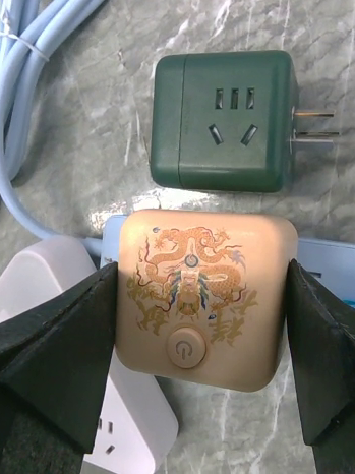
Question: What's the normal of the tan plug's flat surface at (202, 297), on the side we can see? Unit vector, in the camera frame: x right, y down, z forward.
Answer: (-0.27, 0.05, -0.96)

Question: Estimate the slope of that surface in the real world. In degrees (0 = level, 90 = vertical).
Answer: 5 degrees.

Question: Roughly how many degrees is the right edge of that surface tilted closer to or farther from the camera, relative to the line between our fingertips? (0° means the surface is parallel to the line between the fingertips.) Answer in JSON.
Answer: {"direction": "closer", "degrees": 10}

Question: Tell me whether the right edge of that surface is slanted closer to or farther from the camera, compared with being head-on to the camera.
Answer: Closer.

